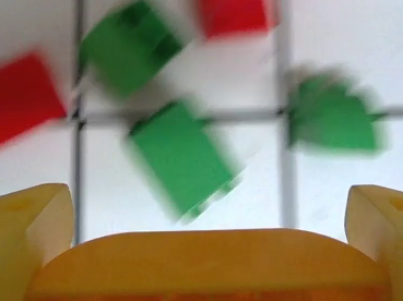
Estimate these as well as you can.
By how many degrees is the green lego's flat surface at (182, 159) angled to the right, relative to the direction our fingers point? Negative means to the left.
12

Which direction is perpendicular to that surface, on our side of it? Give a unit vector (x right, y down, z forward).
(0.18, 0.10, -0.98)

